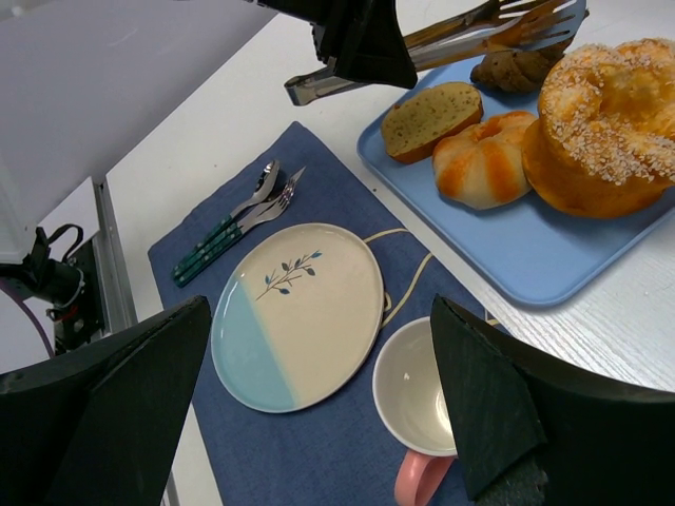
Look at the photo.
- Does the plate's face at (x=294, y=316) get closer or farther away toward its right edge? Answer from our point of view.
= closer
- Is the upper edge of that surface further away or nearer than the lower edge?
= further away
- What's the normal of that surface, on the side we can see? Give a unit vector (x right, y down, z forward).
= (-0.46, -0.45, -0.77)
